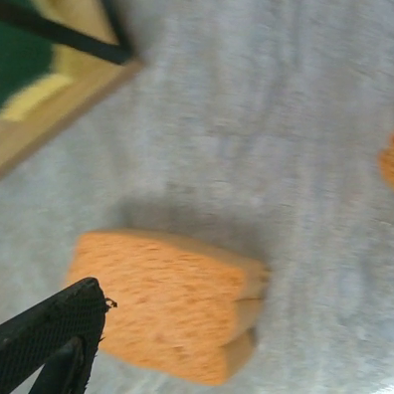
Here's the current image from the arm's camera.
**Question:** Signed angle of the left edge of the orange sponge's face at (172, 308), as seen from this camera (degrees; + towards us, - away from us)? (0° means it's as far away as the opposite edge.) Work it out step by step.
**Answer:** Normal (right, down, forward): [-0.56, -0.02, -0.83]
Result: -37

